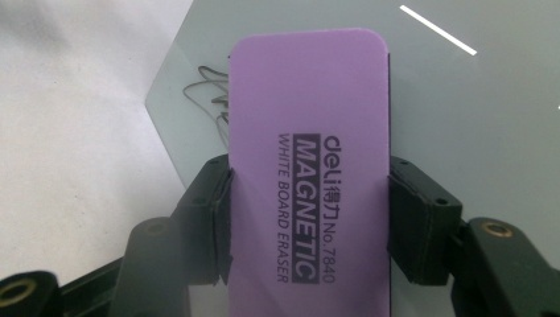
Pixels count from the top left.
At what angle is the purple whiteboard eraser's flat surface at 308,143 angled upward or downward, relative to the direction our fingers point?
Upward by 14 degrees
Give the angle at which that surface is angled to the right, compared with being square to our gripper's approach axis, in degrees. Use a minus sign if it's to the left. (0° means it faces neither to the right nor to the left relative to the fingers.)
-8
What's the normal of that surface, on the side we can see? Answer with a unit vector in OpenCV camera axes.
x=-0.13, y=0.07, z=-0.99
